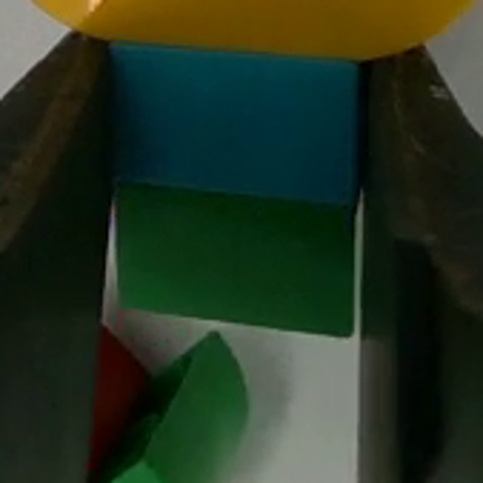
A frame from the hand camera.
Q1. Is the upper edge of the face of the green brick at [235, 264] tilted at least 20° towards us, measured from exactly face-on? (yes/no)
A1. Yes

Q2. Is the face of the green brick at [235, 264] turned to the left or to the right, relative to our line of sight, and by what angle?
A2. To the left by 12°

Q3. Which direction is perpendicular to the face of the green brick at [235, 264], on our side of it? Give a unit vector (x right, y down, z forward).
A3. [-0.16, 0.59, -0.79]

